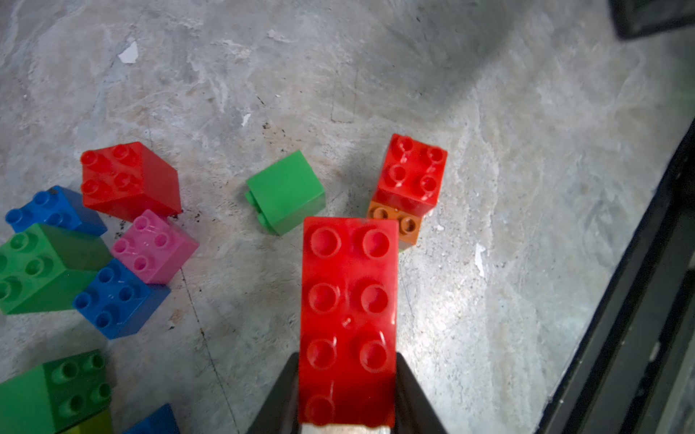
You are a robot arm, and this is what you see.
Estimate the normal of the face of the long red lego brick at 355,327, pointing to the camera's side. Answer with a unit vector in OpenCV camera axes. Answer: [0.03, -0.10, -0.99]
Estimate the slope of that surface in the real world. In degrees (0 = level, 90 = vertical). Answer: 10°
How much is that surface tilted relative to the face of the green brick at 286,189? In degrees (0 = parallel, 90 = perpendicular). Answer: 9°
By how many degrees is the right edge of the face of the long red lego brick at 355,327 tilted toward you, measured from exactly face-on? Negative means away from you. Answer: -3
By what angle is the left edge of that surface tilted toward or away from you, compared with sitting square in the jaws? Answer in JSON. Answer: {"direction": "toward", "degrees": 1}
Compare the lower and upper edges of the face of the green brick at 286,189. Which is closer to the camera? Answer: lower
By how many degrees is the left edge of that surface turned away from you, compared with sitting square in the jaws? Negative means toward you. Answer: -3
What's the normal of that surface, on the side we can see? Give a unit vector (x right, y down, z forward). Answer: [0.07, -0.24, -0.97]
